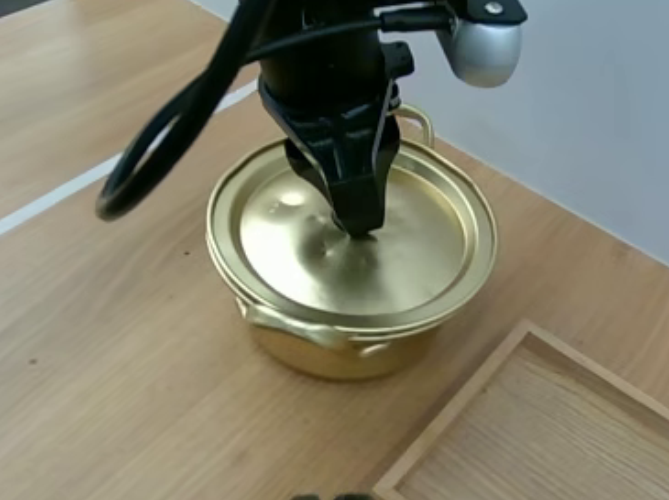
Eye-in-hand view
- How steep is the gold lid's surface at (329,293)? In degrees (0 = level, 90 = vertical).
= 2 degrees
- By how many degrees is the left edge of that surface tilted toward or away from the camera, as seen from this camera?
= 4 degrees toward the camera
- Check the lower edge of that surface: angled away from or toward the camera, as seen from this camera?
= Toward the camera
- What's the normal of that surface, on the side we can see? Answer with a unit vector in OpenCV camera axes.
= [0.06, -0.70, -0.71]
